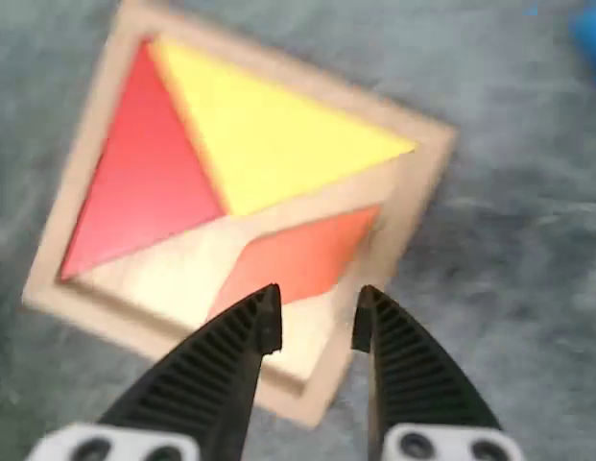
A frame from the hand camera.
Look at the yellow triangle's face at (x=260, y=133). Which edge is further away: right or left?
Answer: The left edge.
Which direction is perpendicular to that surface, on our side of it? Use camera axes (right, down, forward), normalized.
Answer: x=-0.11, y=0.16, z=-0.98
